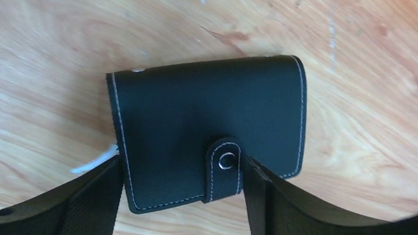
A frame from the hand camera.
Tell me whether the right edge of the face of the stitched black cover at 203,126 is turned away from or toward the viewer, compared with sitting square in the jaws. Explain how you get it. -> Normal (right, down, forward): x=0.31, y=0.18, z=-0.93
Line between the fingertips: x=1.00, y=0.00, z=0.05
Result: away from the viewer
